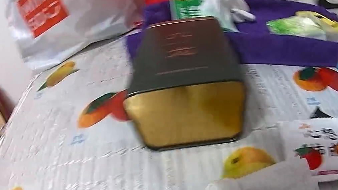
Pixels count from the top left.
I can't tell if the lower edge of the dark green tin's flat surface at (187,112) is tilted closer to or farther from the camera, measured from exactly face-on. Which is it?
farther
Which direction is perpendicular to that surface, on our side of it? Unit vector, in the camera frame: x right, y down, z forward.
x=-0.02, y=0.65, z=-0.76
